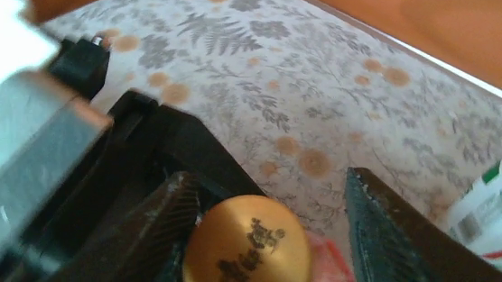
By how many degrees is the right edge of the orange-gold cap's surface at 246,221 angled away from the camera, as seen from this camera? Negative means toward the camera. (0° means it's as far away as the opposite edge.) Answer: -7
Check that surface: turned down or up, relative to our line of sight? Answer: up
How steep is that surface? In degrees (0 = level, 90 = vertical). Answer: 10 degrees
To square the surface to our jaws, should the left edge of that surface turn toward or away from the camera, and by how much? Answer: turn it toward the camera by 3 degrees
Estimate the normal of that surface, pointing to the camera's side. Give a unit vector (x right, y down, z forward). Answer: (-0.10, -0.44, -0.89)
